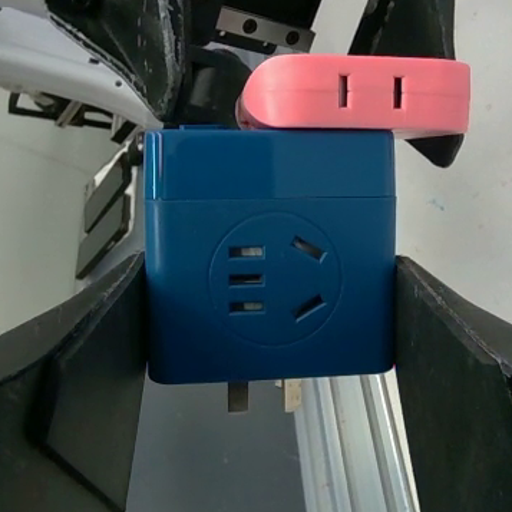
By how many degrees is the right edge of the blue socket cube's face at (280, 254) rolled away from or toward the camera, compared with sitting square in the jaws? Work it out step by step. Normal (right, down, forward): (0.08, 0.20, -0.98)
Line between the fingertips: (1.00, 0.00, -0.04)
Result: 7° away
